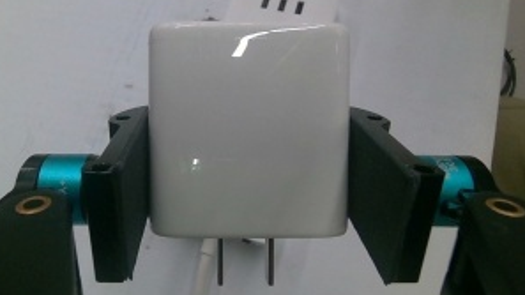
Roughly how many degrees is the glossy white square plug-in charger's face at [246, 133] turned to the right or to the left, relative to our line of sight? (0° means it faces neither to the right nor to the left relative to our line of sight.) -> To the right by 4°.
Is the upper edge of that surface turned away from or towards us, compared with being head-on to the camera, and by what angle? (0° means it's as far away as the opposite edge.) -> Towards us by 2°.
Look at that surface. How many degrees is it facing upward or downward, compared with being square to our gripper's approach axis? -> Upward by 16°.
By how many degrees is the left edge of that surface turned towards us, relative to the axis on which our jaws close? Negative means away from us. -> -1
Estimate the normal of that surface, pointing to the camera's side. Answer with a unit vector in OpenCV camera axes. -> (0.11, 0.06, -0.99)
